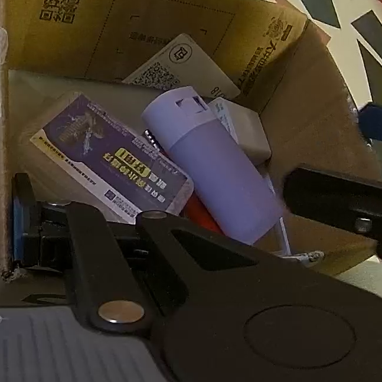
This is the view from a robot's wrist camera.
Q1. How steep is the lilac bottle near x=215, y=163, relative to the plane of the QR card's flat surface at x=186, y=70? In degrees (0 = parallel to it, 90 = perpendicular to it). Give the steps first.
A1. Ends: upper x=163, y=92; lower x=265, y=236
Axis, lower to upper (right, down, forward): x=-0.58, y=-0.81, z=0.05
Other normal: x=0.26, y=0.82, z=-0.51
Result: 57°.

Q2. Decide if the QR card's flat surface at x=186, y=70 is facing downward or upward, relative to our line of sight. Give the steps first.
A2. Normal (right, down, forward): x=0.26, y=0.82, z=-0.51
Result: Downward.

